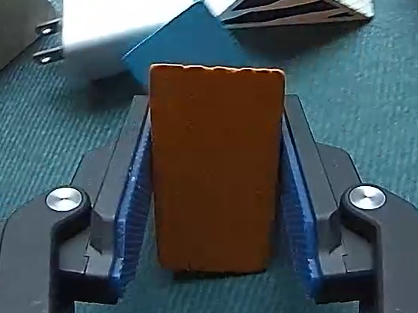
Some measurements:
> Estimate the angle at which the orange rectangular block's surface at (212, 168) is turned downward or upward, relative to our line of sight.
downward by 27°
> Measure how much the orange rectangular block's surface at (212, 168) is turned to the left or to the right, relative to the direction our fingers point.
to the left by 1°
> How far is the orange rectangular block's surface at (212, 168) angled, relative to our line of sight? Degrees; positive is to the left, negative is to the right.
2
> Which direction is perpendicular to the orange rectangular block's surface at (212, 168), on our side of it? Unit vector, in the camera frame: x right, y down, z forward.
(-0.03, 0.43, -0.90)
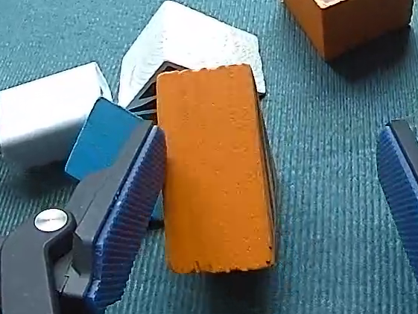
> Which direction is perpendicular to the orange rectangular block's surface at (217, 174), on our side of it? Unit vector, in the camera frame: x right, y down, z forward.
(-0.24, -0.15, -0.96)
